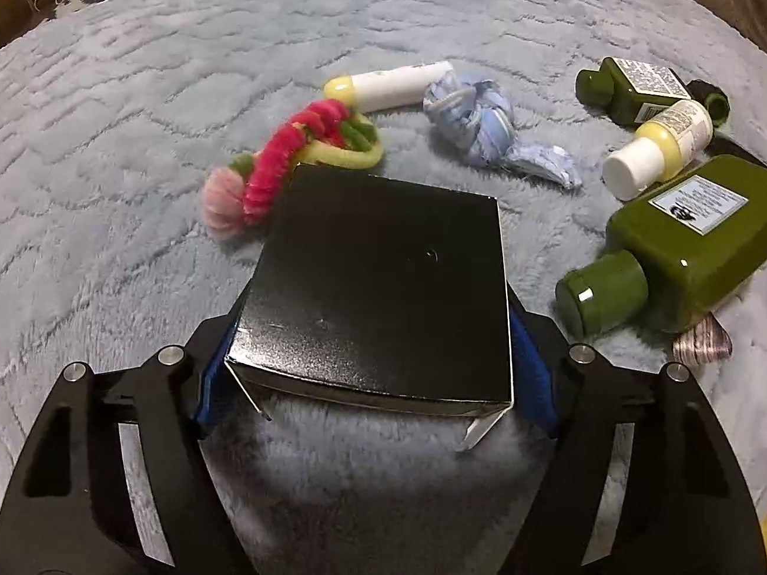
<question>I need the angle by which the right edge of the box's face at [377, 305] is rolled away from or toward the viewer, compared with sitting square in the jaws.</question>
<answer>away by 1 degree</answer>
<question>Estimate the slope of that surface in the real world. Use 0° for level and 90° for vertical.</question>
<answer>2 degrees</answer>
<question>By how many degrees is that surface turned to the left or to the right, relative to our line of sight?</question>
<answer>right by 2 degrees</answer>
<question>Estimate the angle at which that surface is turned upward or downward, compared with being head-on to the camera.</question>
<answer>up by 22 degrees</answer>
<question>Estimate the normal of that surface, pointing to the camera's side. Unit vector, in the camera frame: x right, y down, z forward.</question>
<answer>[0.04, -0.43, -0.90]</answer>
